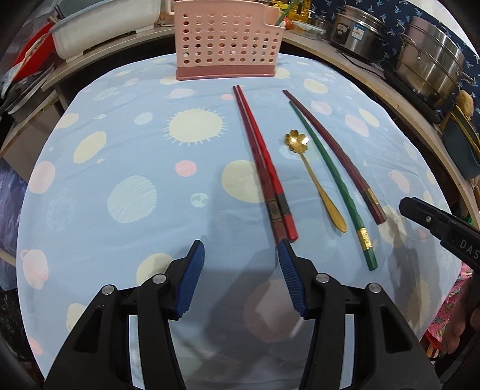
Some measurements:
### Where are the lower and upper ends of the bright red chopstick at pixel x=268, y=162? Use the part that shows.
x=294, y=241 and x=237, y=85

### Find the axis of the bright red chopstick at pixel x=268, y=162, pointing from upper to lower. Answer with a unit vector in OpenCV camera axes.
x=0.18, y=0.84, z=-0.51

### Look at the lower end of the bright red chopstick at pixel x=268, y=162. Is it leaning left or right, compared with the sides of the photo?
right

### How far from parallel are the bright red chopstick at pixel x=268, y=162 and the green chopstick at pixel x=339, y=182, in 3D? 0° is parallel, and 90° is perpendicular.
1°

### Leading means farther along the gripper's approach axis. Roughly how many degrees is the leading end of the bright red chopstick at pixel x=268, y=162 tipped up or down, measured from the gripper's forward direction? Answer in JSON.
{"direction": "up", "degrees": 43}

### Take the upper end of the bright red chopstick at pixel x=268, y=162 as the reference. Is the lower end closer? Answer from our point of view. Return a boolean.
true

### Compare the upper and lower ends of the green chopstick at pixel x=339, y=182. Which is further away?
the upper end

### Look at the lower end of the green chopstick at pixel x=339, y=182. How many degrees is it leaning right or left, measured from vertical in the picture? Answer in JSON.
{"direction": "right", "degrees": 26}

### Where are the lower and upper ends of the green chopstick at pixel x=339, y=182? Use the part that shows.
x=373, y=270 and x=290, y=101

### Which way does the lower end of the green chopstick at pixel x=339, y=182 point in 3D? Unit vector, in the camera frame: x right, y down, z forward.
x=0.17, y=0.84, z=-0.51

